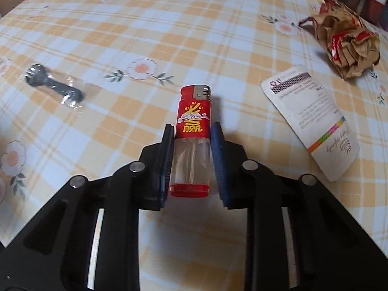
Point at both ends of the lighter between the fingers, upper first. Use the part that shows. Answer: (196, 84) and (188, 197)
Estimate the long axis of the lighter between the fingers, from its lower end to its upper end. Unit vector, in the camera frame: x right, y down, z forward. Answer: (0.07, -0.97, 0.25)
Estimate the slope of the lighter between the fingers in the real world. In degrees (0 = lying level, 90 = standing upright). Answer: 9 degrees
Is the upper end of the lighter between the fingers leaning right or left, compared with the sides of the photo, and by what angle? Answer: 4 degrees right
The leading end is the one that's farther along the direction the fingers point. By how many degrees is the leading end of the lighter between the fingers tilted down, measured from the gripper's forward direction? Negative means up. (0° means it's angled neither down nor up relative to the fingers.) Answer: -42
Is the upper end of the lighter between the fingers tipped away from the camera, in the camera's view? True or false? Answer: true
